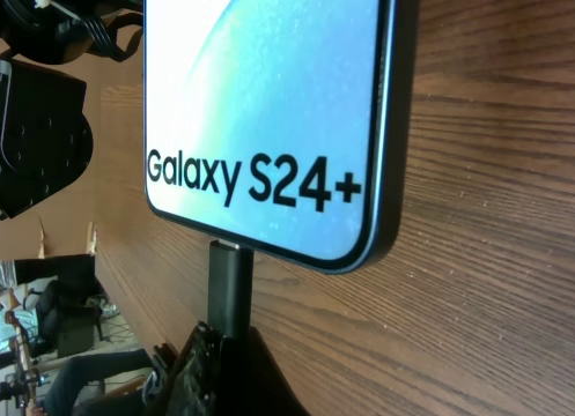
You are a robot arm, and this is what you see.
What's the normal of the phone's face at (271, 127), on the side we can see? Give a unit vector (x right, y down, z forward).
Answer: [-0.65, 0.06, -0.76]
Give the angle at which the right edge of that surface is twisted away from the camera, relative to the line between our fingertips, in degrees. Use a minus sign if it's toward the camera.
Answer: -48
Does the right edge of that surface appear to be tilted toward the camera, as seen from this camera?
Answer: Yes
